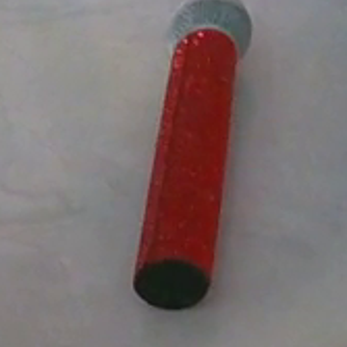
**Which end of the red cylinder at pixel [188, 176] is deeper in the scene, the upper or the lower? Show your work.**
Ends: upper [208, 27]; lower [170, 309]
Axis, lower to upper (right, down, forward): (0.07, -0.66, 0.75)
Result: Upper.

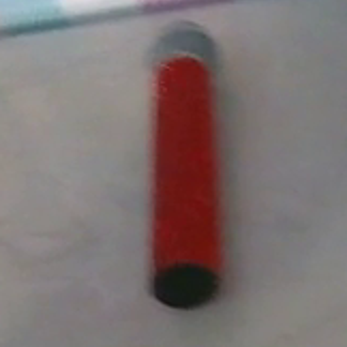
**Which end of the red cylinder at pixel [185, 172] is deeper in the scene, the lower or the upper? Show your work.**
Ends: upper [181, 26]; lower [188, 307]
Axis, lower to upper (right, down, forward): (-0.02, -0.66, 0.75)
Result: Upper.

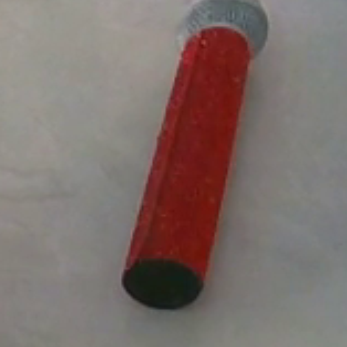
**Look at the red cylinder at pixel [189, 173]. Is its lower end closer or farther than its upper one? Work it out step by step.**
Ends: lower [157, 308]; upper [223, 27]
Axis, upper to lower (right, down, forward): (-0.14, 0.67, -0.73)
Result: Closer.

